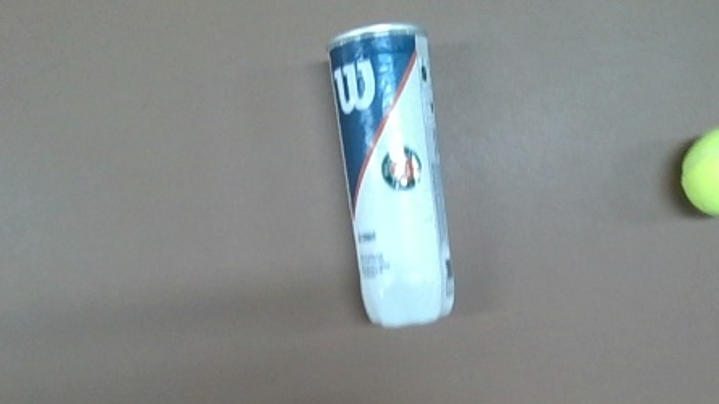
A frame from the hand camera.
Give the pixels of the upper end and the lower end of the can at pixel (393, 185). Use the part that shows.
(371, 25) and (411, 325)
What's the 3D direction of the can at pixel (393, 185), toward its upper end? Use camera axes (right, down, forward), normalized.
x=-0.14, y=-0.99, z=0.01
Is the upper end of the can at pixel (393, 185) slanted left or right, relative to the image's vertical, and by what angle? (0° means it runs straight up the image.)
8° left
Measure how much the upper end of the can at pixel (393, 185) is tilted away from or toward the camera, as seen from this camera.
2° away
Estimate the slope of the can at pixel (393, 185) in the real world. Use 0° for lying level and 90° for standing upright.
1°
